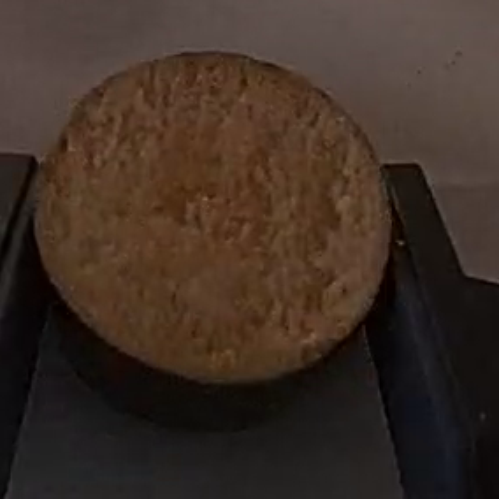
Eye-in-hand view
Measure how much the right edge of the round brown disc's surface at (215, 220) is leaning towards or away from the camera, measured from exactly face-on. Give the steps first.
Normal (right, down, forward): x=0.06, y=-0.31, z=-0.95
Result: away from the camera by 2°
